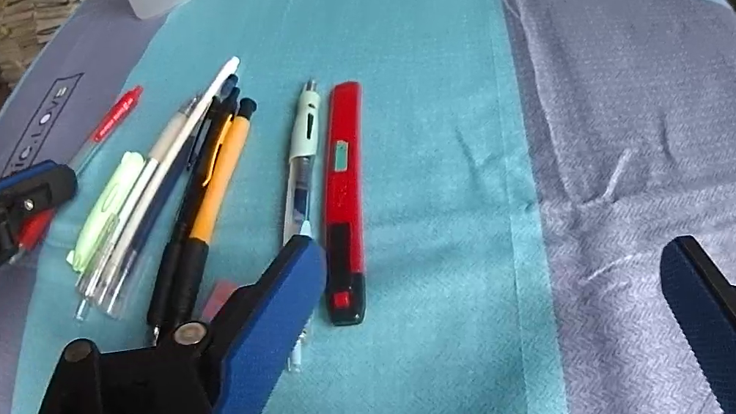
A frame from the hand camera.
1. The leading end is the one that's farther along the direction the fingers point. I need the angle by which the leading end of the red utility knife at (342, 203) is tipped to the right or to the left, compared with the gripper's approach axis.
15 deg left
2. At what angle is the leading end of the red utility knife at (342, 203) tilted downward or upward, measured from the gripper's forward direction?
29 deg up
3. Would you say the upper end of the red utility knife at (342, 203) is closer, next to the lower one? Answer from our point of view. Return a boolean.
false
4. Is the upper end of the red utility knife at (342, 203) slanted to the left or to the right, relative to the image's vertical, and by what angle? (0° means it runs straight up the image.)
1 deg left
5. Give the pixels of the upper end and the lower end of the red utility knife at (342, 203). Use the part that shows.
(344, 80) and (349, 325)
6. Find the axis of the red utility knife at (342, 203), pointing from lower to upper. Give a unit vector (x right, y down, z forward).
(-0.04, -0.81, 0.58)
